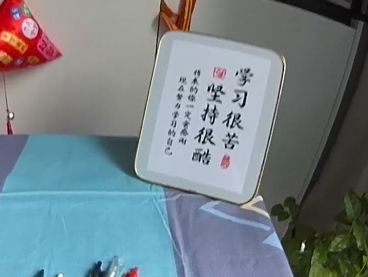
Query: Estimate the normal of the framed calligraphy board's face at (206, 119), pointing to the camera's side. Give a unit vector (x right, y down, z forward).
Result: [-0.12, 0.02, -0.99]
